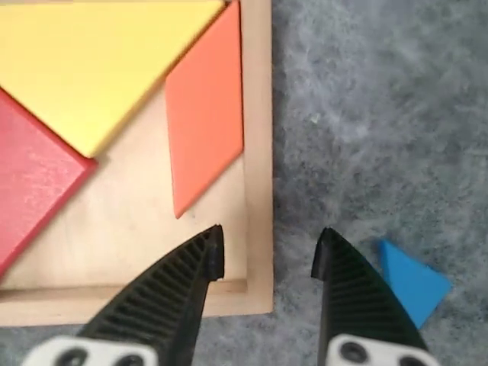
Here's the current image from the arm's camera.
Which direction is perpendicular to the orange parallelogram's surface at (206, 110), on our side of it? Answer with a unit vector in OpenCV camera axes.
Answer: [-0.01, 0.22, -0.98]
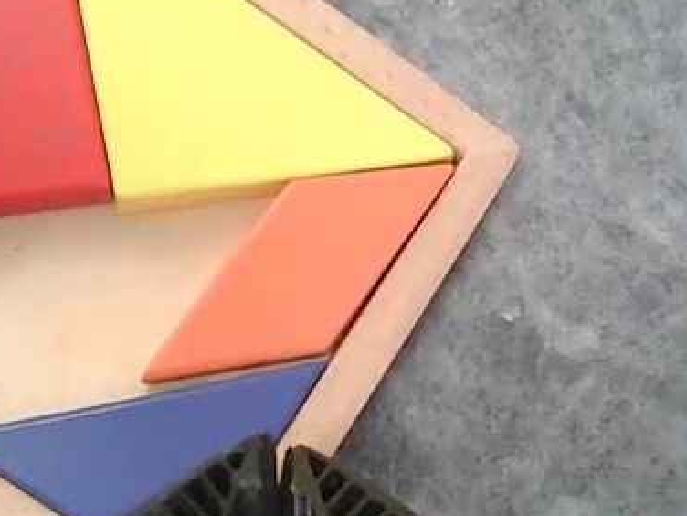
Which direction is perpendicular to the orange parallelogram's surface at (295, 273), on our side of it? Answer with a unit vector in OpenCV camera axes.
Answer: [0.20, -0.25, -0.95]
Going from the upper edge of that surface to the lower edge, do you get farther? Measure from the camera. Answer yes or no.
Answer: No.
